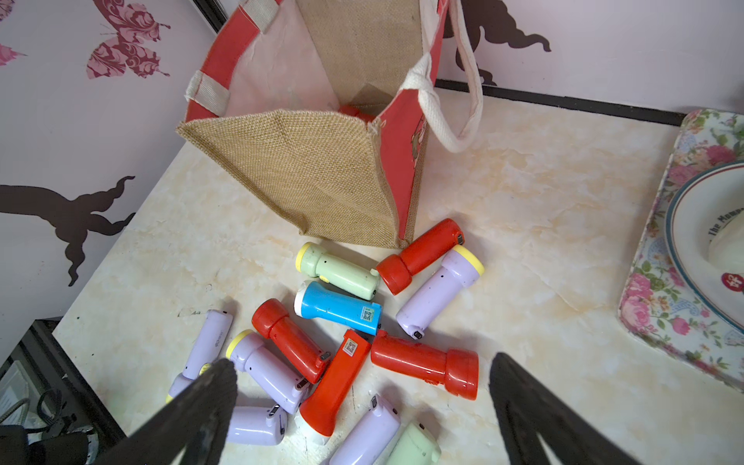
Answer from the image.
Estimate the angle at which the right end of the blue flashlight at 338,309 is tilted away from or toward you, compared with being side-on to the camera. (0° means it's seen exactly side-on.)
Toward by 13 deg.
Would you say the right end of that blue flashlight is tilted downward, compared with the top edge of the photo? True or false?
True.
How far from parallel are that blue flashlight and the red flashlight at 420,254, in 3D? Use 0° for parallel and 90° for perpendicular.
48 deg.
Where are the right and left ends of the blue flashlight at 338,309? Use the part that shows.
380,321 and 296,296
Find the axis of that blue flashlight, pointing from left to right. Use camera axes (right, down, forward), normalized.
[0.96, 0.21, -0.16]
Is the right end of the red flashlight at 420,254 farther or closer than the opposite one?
Farther.
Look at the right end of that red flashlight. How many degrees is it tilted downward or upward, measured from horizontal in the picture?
Up by 37 deg.
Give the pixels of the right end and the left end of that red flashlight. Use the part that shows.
458,225 and 383,281
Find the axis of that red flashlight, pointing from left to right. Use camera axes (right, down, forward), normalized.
[0.82, -0.56, 0.10]
